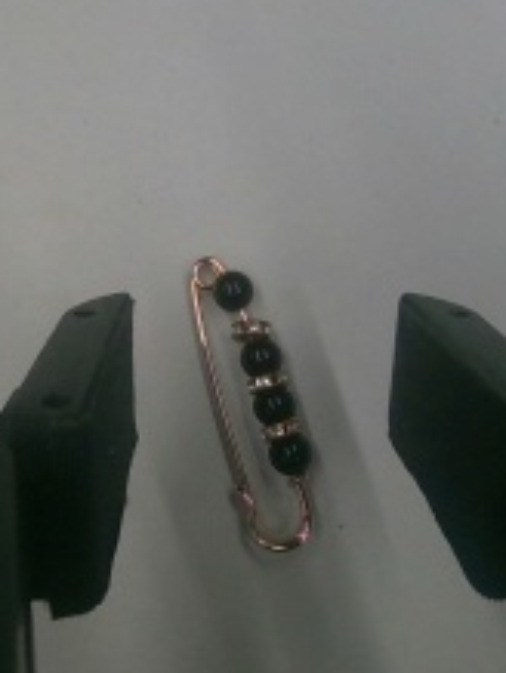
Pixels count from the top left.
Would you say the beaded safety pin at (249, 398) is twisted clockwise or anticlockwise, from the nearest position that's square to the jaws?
anticlockwise

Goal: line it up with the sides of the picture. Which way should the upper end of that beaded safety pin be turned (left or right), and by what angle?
turn it right by 15 deg

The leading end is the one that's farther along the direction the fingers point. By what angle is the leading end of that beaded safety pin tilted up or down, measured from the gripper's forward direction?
up by 59 deg

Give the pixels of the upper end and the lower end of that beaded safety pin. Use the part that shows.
(210, 256) and (291, 550)

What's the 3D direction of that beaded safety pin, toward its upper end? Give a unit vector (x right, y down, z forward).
x=-0.27, y=-0.95, z=0.15

